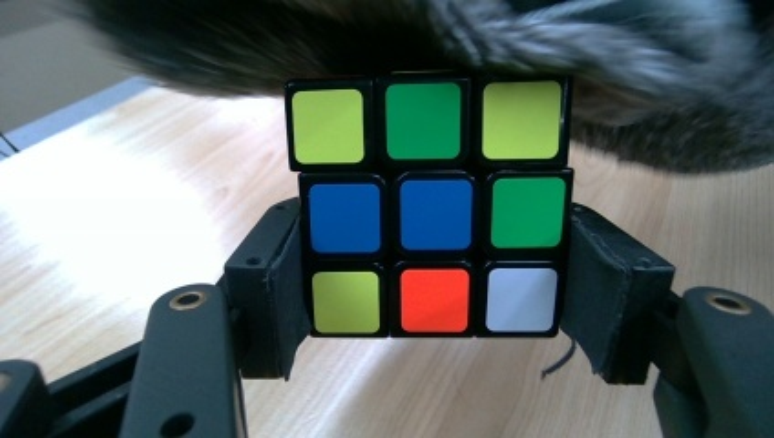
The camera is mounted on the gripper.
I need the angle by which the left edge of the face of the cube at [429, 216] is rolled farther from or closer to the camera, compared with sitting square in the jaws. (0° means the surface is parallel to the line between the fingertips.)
Farther by 5°.
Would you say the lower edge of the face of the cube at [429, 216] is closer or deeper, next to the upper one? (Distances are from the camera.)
Deeper.
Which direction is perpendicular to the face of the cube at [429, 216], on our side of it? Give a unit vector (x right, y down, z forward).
x=-0.09, y=0.20, z=-0.98
